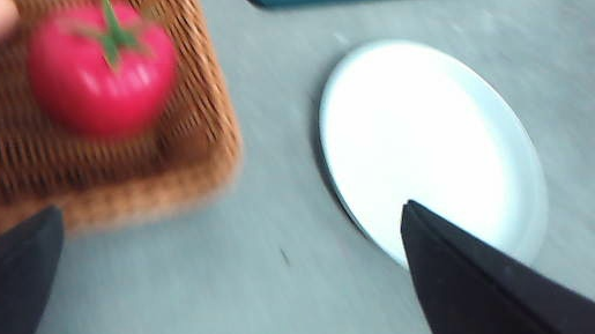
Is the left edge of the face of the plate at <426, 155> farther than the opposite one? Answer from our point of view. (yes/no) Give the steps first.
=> Normal (right, down, forward): x=0.40, y=-0.31, z=-0.86
Result: no
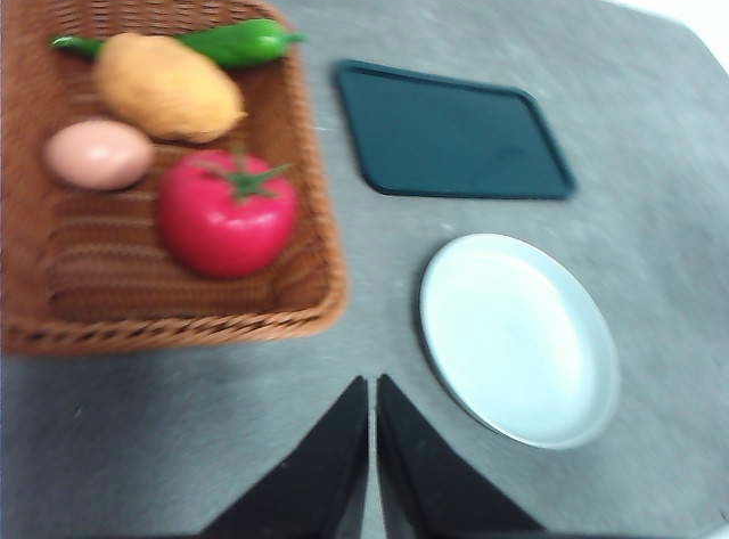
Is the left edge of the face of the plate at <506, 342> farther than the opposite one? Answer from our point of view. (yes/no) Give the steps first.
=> Normal (right, down, forward): x=0.38, y=-0.47, z=-0.79
Result: no
